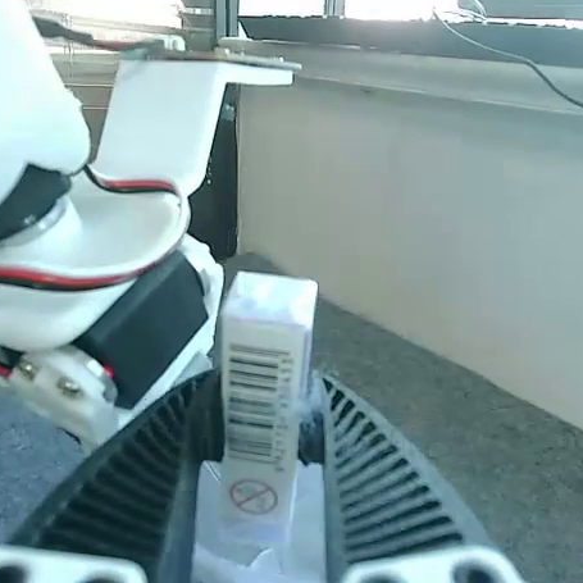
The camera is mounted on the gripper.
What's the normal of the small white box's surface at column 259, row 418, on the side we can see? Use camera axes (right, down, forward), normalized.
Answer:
[-0.16, 0.47, -0.87]
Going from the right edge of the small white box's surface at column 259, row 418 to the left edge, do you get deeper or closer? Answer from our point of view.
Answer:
Deeper
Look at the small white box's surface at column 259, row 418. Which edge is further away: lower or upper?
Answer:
Lower
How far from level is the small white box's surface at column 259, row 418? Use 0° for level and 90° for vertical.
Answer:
86 degrees
